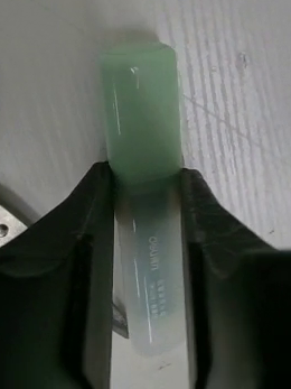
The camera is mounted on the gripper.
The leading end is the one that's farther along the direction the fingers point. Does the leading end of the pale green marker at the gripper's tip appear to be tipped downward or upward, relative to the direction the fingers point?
Upward.
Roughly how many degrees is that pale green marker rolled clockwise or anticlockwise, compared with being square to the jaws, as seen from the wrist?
1° anticlockwise.
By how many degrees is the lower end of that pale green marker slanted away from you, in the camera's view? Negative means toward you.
32
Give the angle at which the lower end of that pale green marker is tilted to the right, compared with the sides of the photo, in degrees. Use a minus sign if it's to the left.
3
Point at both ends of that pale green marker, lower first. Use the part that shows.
x=154, y=354 and x=139, y=43
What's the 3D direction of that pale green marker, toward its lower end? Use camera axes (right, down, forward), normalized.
[0.05, 0.87, 0.48]
